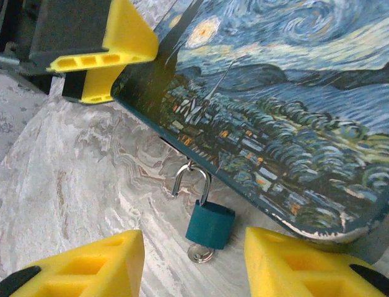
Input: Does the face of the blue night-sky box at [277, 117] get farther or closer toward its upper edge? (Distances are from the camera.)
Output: farther
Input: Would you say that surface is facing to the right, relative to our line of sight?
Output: no
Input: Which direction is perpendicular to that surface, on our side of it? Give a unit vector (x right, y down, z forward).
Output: x=-0.50, y=-0.40, z=-0.77
